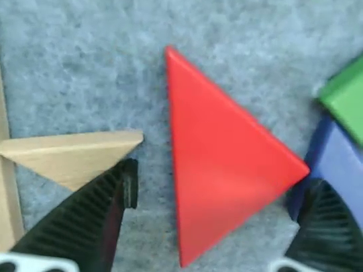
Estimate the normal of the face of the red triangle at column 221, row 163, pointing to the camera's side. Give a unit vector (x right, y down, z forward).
(0.07, 0.52, -0.85)

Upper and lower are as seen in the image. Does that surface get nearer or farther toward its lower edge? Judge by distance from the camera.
farther

